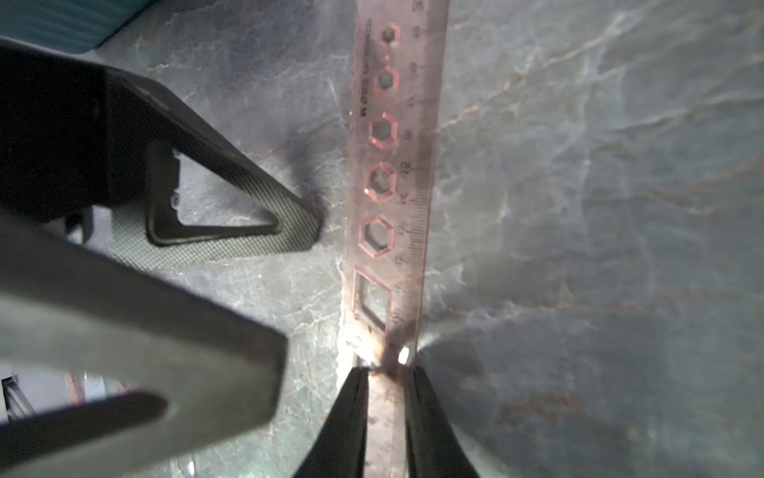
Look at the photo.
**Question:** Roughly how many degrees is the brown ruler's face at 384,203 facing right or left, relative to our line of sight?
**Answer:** left by 26°

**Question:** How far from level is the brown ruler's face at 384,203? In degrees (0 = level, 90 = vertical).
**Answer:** 0°

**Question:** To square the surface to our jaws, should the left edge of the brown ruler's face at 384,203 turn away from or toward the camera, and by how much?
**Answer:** turn it toward the camera by 26°

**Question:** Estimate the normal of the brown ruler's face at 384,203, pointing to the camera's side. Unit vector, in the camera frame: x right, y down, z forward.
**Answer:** [-0.45, 0.10, -0.89]

